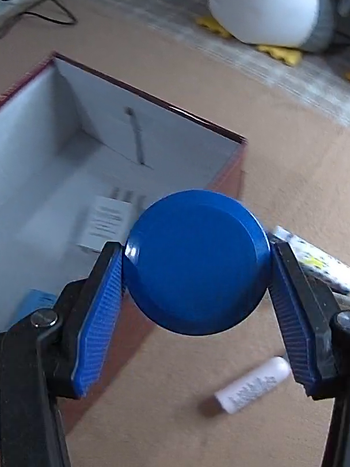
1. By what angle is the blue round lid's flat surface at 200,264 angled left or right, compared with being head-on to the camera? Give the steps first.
Normal (right, down, forward): x=-0.07, y=-0.06, z=-1.00
Result: 0 degrees
